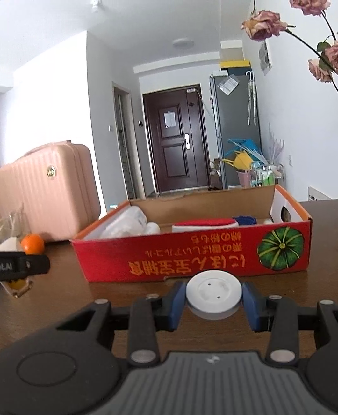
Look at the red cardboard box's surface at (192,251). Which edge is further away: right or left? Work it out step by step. Normal (right, down, forward): [-0.23, 0.32, -0.92]
Result: Left
